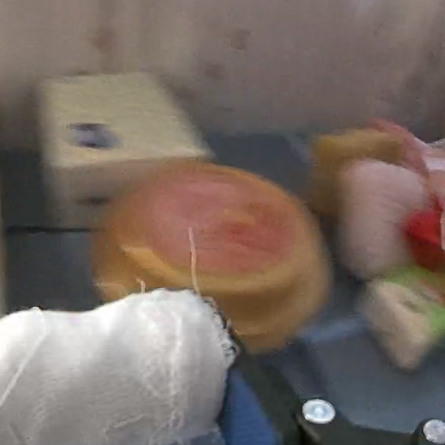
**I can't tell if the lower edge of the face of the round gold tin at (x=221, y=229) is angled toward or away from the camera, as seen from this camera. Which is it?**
toward

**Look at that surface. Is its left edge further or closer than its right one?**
closer

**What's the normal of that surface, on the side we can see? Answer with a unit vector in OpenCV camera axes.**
x=0.19, y=-0.76, z=-0.62

